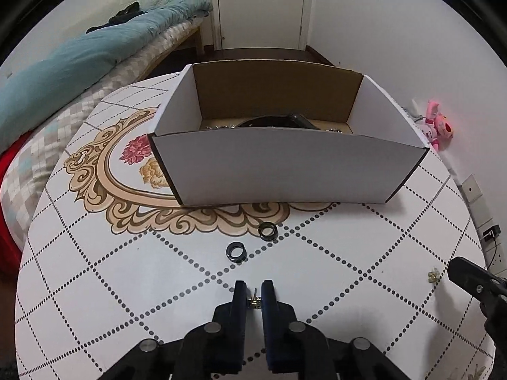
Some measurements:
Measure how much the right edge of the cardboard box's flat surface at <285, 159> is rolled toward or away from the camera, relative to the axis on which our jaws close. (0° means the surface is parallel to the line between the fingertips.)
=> away by 2°
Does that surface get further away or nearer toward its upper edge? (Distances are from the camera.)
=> nearer
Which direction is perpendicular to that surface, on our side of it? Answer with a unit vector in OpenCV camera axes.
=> (0.04, 0.81, -0.59)
